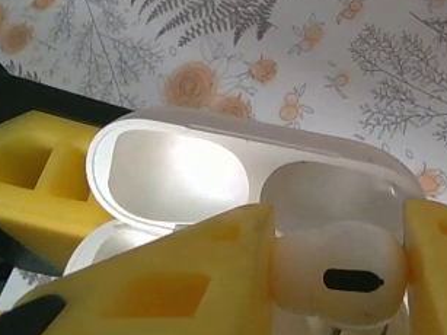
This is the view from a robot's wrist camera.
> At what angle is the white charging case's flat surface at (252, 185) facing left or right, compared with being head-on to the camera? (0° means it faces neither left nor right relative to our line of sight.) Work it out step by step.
Normal (right, down, forward): x=-0.31, y=0.43, z=-0.85
Result: 17 degrees left.
